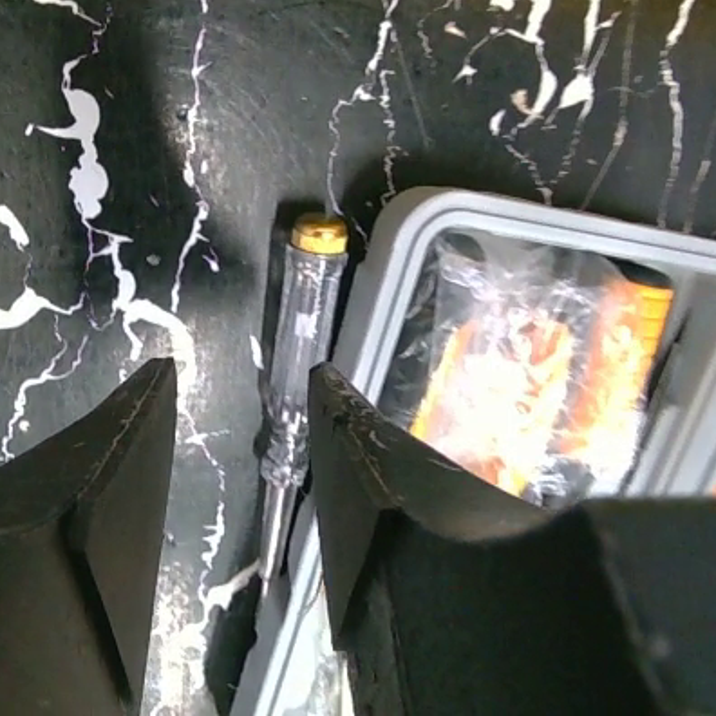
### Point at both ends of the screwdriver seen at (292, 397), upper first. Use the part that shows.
(318, 213) and (264, 593)

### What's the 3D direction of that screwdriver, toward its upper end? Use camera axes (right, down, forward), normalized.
(0.16, -0.87, -0.47)

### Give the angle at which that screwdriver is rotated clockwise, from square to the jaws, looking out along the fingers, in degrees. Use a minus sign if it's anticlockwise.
5

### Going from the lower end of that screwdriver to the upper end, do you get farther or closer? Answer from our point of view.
Closer

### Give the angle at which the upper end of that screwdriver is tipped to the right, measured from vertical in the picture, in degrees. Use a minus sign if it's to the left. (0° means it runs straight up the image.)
8

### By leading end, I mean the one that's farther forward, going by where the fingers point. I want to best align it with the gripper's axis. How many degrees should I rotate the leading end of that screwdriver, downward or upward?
Turn it 64 degrees down

